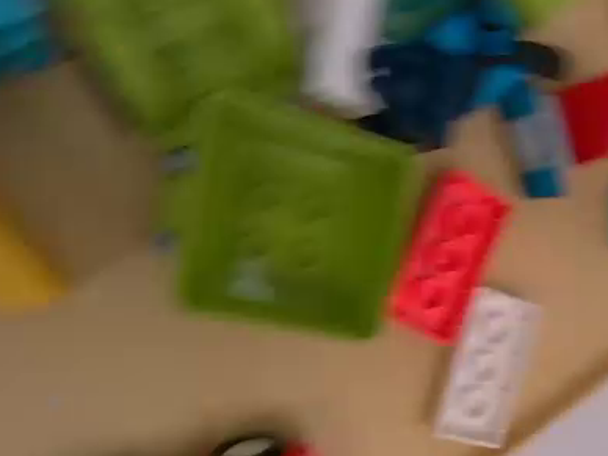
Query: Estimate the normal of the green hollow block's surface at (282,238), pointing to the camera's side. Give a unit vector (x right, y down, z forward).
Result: [0.20, -0.03, -0.98]
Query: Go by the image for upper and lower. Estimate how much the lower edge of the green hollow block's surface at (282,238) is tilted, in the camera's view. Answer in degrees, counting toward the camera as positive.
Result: 1
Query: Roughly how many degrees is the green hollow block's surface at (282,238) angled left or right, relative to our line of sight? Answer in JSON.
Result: {"direction": "right", "degrees": 9}
